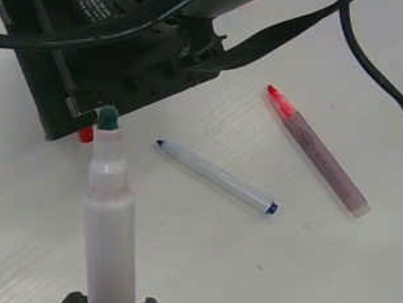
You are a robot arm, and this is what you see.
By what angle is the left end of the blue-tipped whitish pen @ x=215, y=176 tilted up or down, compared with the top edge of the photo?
up by 31 deg

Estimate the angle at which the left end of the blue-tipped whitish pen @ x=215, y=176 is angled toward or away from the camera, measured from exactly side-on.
toward the camera by 5 deg

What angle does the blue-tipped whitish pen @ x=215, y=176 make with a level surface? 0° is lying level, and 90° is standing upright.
1 deg

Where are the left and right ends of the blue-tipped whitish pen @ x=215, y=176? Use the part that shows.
x=156, y=140 and x=276, y=212

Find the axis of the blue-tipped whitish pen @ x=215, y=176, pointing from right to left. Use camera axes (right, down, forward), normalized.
x=-0.86, y=-0.51, z=-0.04

